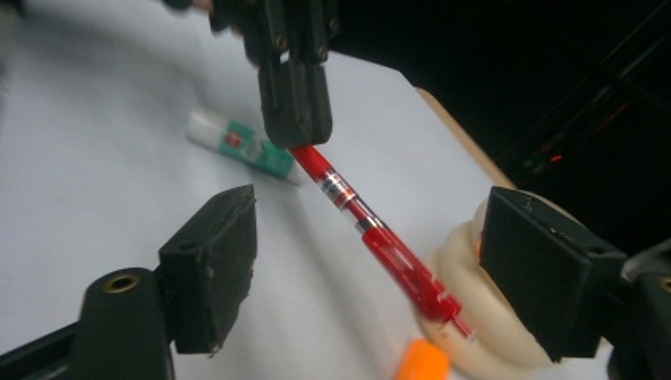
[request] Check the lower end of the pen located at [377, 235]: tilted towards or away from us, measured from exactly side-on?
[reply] towards
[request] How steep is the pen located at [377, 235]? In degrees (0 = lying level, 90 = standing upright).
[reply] 2 deg
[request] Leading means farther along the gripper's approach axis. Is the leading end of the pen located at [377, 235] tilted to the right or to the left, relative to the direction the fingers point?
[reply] left
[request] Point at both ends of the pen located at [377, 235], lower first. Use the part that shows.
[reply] [464, 339] and [299, 143]
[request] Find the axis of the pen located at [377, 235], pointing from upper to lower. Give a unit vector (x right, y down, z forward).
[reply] (0.59, 0.70, -0.40)
